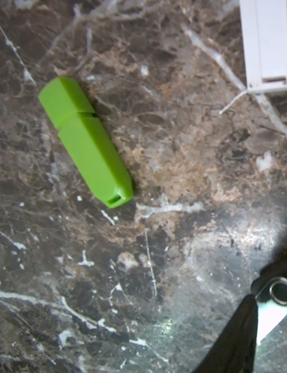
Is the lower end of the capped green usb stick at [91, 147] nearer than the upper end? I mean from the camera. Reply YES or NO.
YES
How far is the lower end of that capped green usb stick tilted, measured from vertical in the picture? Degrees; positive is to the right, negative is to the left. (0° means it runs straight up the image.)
29
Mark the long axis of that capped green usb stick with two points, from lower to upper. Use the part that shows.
[122, 204] and [51, 77]
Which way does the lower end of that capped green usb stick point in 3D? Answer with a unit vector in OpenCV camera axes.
x=0.42, y=0.90, z=-0.12
